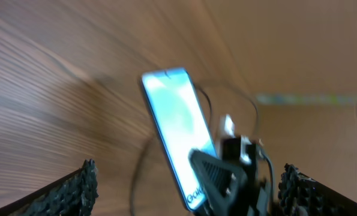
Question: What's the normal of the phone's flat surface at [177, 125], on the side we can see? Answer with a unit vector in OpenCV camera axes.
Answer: [0.63, -0.26, -0.73]

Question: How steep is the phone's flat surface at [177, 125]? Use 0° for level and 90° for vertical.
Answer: 20°

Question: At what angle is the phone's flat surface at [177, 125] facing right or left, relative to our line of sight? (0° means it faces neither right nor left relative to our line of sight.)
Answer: right by 40°

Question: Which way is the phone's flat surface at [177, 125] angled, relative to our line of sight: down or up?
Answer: up

